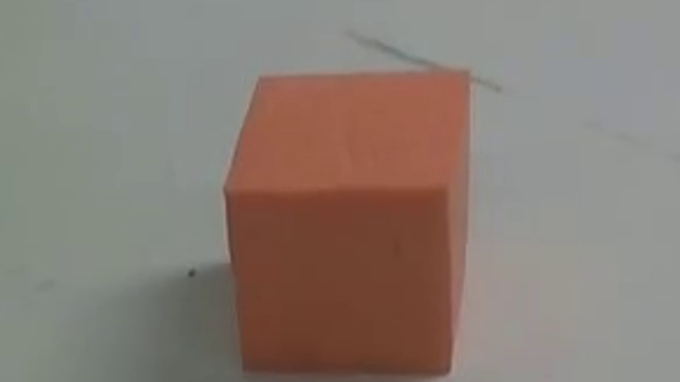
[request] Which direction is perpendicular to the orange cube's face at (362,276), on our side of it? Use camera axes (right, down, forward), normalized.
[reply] [-0.08, 0.55, -0.83]
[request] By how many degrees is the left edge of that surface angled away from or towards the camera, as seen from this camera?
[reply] away by 5 deg
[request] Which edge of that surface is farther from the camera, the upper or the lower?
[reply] lower
